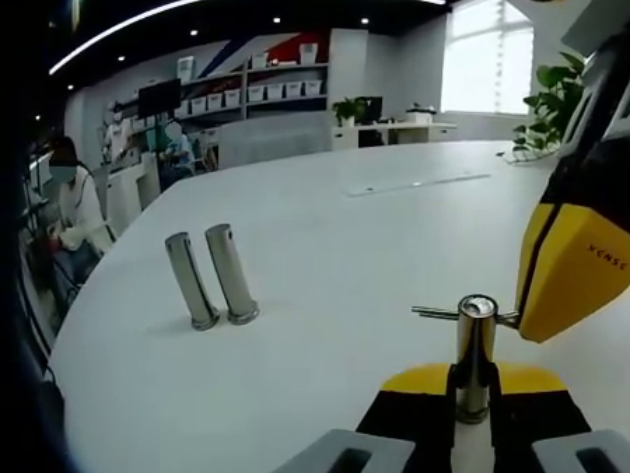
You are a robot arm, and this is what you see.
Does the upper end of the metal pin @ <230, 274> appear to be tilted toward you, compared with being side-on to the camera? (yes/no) Yes
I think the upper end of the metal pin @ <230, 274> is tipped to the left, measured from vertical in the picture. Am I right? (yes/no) Yes
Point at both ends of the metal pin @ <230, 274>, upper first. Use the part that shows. <217, 225> and <248, 322>
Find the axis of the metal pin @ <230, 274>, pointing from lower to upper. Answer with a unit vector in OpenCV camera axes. [-0.15, -0.92, -0.35]
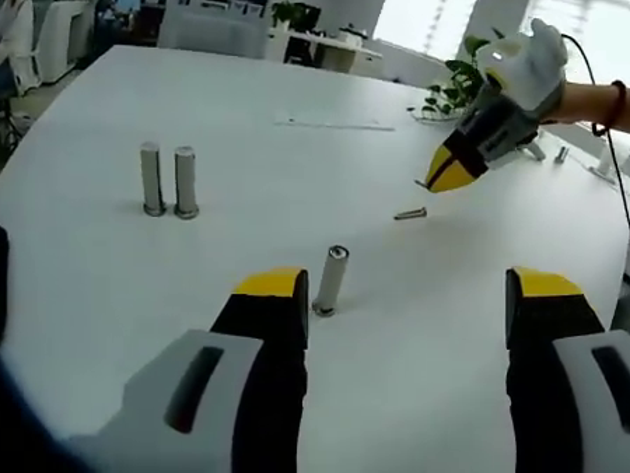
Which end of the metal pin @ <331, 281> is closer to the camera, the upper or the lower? The upper end
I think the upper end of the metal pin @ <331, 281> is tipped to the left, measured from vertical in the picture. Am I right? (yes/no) No
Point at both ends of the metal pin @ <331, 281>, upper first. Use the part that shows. <341, 246> and <321, 316>
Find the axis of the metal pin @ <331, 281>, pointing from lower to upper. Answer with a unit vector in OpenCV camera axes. [0.18, -0.76, -0.63]
